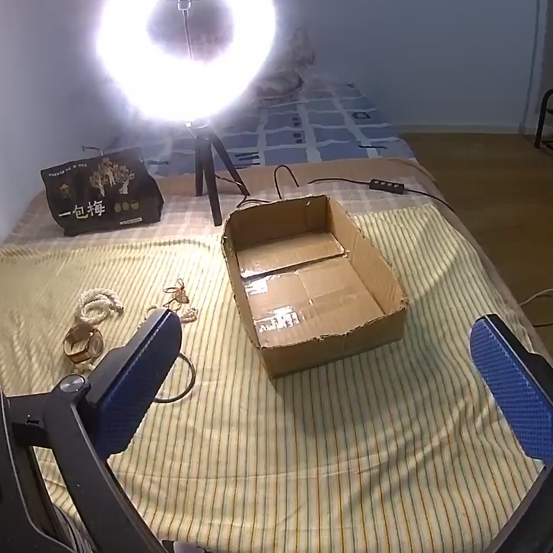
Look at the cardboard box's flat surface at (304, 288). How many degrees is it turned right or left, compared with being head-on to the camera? 6 degrees left
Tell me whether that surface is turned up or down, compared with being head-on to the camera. up
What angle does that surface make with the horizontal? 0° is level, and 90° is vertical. 1 degree
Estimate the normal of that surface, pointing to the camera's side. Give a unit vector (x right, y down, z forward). x=-0.12, y=-0.73, z=-0.67
